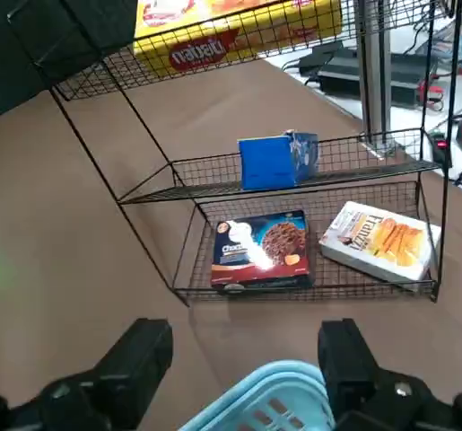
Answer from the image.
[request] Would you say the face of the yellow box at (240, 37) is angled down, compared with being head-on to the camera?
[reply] yes
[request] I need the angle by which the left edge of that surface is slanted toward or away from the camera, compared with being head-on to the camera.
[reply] away by 7 degrees
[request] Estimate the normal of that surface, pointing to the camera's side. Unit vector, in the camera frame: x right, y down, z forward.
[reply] [-0.09, 0.89, -0.44]
